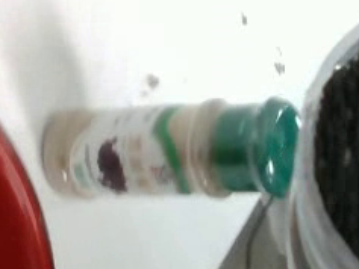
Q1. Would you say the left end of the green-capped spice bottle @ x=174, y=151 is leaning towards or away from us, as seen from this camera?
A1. away from us

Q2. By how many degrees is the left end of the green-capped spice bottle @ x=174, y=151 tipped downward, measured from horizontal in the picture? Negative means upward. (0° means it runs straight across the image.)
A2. 3

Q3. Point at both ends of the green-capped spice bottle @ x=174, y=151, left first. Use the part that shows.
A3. x=44, y=157 and x=300, y=144

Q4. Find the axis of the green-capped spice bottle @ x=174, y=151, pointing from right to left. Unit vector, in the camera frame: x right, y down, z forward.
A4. (-0.84, 0.06, 0.54)

